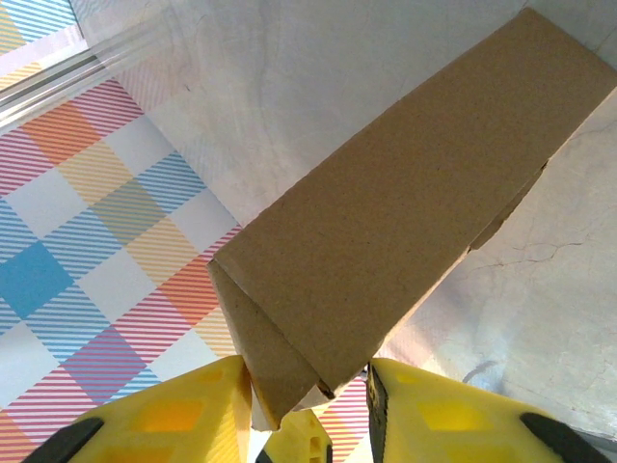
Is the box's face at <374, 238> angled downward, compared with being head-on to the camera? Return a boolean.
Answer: false
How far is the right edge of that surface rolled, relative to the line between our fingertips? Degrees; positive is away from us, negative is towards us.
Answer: 1
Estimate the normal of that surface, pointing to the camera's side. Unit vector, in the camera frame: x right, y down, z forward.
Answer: (0.02, -0.39, -0.92)
